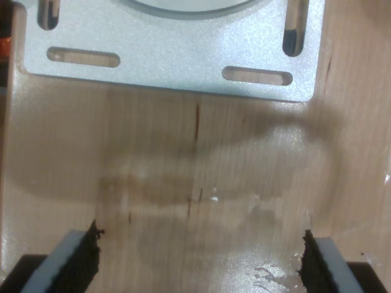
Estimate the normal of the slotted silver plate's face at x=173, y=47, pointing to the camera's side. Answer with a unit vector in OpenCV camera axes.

[0.02, 0.14, -0.99]

